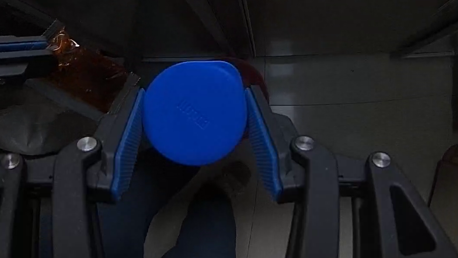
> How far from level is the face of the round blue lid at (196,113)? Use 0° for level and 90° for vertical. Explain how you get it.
Normal (right, down, forward): [0.09, 0.16, -0.98]
Up: [-0.14, 0.09, -0.99]
Result: 14 degrees
